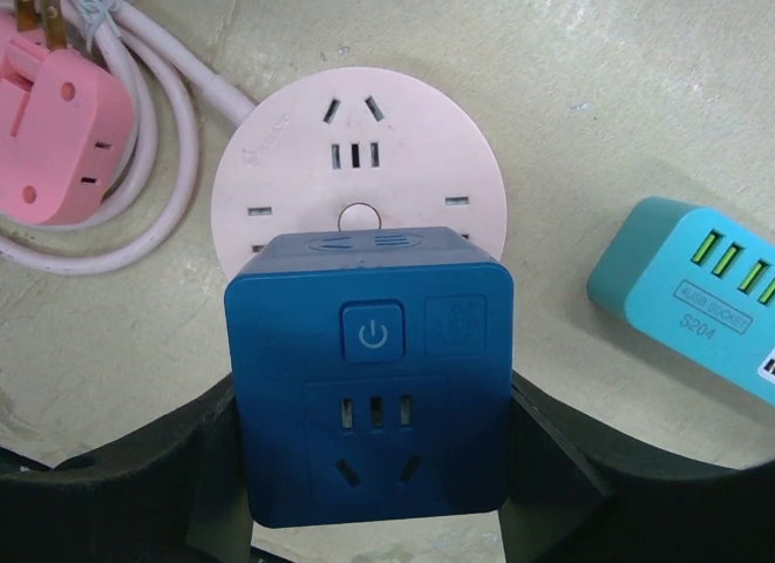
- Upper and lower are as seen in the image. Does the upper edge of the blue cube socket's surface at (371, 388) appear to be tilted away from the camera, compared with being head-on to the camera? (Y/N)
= N
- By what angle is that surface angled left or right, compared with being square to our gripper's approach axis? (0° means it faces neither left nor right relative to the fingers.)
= Right by 5°
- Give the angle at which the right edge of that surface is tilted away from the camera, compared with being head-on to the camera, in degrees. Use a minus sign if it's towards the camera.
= 3
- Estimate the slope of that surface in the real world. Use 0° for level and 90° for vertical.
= 5°
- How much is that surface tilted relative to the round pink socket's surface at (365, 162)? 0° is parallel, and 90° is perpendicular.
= 5°
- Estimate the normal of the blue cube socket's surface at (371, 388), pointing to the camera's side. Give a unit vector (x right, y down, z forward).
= [0.08, 0.18, -0.98]
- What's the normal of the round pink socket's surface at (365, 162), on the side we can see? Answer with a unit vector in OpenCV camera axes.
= [0.03, 0.24, -0.97]
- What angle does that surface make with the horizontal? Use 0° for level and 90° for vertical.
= 0°
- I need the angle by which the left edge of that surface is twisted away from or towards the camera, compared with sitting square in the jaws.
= Towards the camera by 1°
